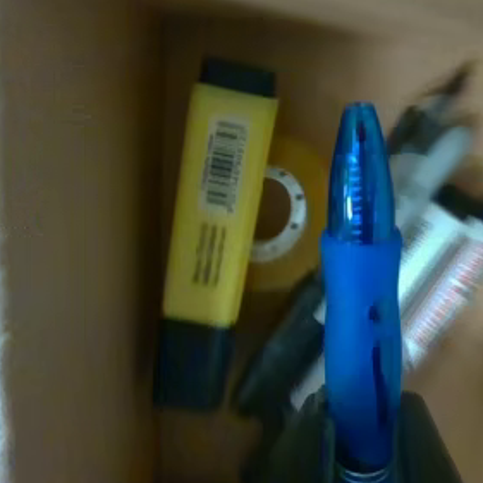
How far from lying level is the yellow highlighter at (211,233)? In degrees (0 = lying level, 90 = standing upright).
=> 2°
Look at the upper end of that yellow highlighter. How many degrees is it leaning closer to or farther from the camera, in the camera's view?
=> closer by 20°
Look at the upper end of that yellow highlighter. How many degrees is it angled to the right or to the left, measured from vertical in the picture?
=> right by 10°
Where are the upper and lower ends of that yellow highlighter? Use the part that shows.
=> (242,64) and (179,408)
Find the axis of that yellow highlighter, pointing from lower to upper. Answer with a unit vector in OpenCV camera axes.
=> (0.17, -0.93, -0.32)
